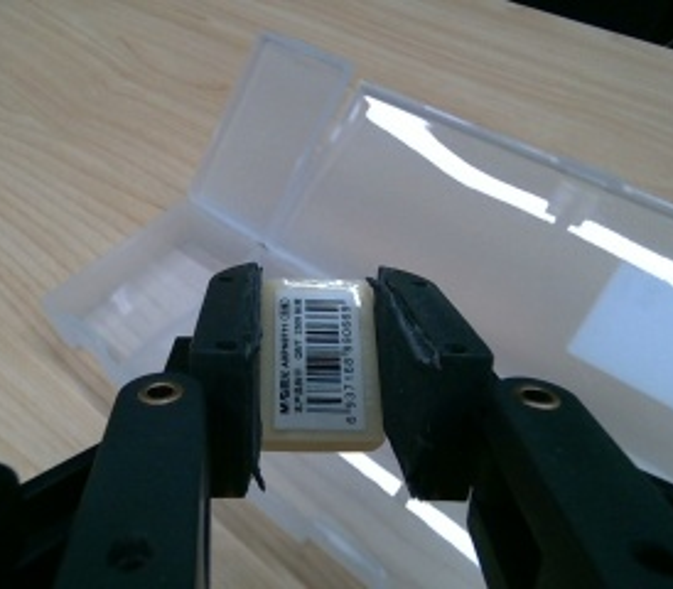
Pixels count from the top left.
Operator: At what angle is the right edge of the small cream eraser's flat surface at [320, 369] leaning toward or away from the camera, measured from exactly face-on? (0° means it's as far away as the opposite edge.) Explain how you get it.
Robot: Normal (right, down, forward): x=0.15, y=-0.48, z=-0.87
Result: away from the camera by 7 deg
